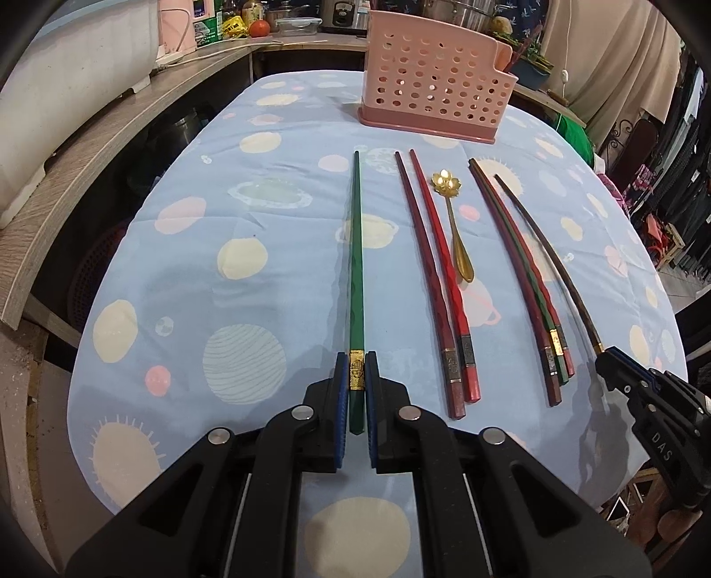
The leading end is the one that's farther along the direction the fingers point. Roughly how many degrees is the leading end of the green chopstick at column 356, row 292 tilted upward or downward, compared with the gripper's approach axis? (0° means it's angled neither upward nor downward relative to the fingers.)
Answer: Up by 38 degrees
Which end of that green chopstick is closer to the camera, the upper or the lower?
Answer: Lower
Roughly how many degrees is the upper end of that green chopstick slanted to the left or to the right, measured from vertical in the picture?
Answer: 0 degrees
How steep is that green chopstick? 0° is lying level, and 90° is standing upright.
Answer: 5 degrees
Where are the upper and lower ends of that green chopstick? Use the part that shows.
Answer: column 355, row 150 and column 357, row 434
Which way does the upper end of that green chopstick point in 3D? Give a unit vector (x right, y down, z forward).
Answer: [0.00, -0.81, 0.59]
